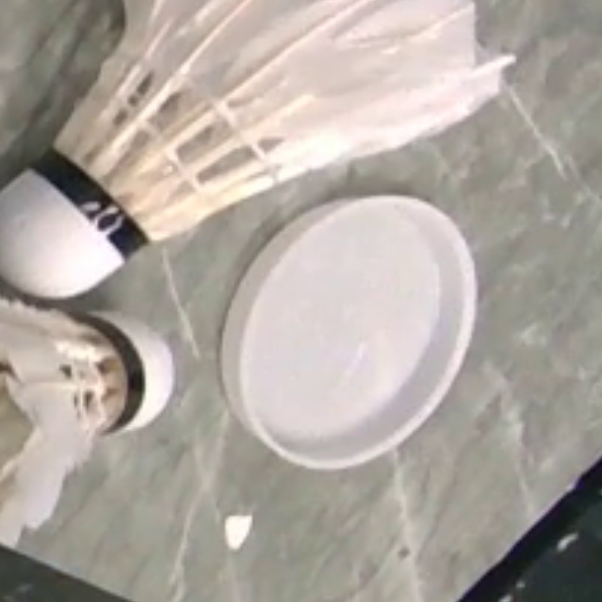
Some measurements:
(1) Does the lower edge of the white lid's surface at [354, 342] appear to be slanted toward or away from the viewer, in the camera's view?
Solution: Away
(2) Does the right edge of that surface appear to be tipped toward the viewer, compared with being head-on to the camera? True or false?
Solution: False
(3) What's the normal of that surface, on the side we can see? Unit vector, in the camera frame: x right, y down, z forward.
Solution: (0.74, 0.28, -0.62)
